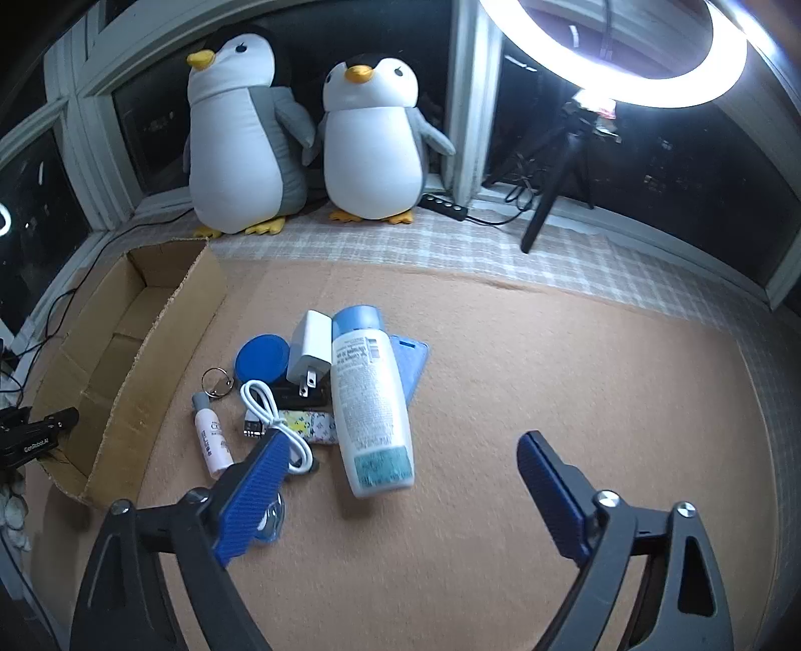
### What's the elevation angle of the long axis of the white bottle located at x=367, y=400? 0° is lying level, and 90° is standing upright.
1 degree

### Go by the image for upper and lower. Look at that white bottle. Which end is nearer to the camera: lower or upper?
Lower

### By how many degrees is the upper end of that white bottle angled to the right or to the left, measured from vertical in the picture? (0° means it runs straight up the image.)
Left by 9 degrees

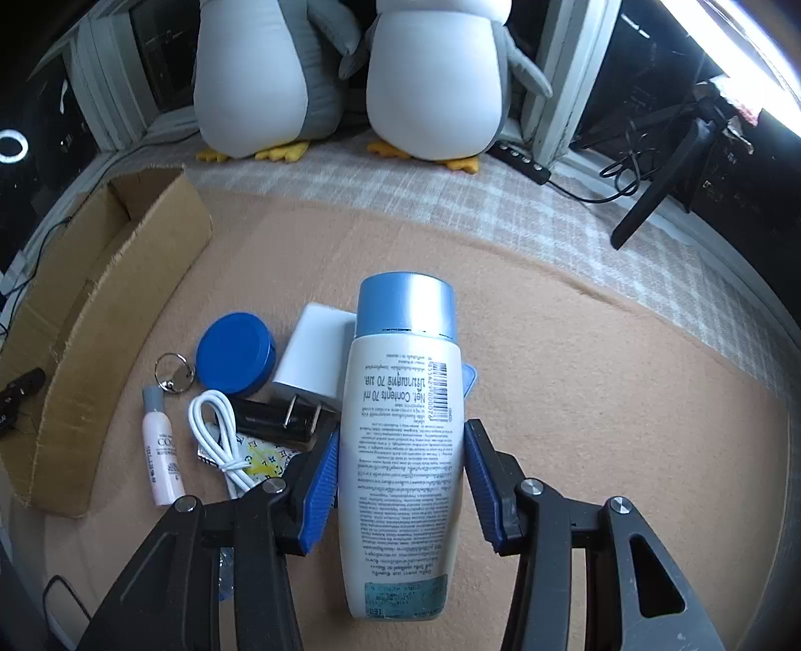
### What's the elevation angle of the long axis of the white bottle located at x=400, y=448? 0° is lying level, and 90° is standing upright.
7 degrees

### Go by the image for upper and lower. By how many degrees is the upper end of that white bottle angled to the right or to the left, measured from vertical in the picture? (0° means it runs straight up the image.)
Right by 2 degrees

